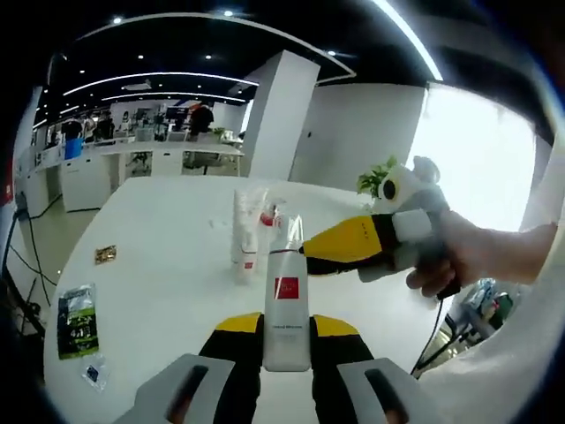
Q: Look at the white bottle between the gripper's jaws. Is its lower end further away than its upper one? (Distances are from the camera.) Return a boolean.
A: false
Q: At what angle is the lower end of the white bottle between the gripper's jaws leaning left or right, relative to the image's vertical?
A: 0 degrees
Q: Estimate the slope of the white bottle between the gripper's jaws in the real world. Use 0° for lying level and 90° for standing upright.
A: 19 degrees
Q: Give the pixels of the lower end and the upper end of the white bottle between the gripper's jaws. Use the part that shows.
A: 286,371 and 286,216
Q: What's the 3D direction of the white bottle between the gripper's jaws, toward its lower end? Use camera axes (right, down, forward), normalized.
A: x=-0.02, y=0.66, z=-0.75
